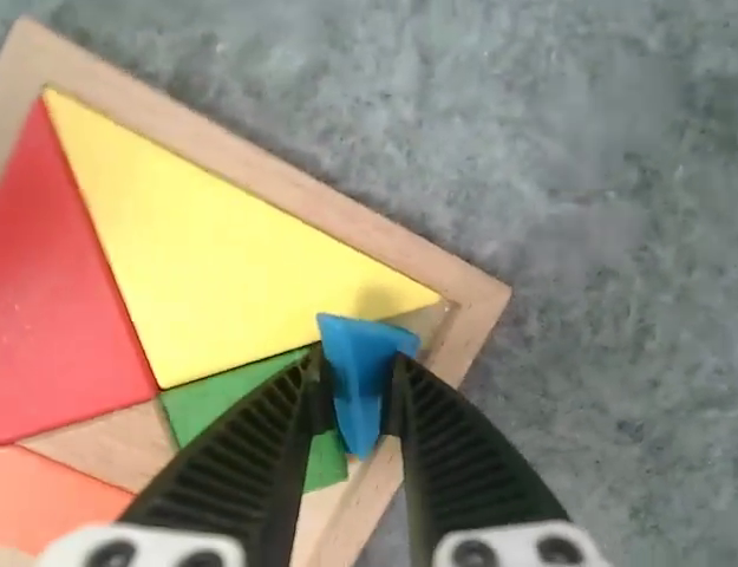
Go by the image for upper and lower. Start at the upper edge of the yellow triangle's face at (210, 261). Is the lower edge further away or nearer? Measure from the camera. further away
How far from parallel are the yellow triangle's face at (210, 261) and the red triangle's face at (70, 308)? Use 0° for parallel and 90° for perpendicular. 3 degrees
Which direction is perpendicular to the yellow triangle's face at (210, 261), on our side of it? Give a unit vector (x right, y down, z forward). x=0.03, y=0.20, z=-0.98
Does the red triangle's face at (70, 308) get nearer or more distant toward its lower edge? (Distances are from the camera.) more distant
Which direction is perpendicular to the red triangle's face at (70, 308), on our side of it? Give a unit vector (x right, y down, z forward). x=0.06, y=0.15, z=-0.99
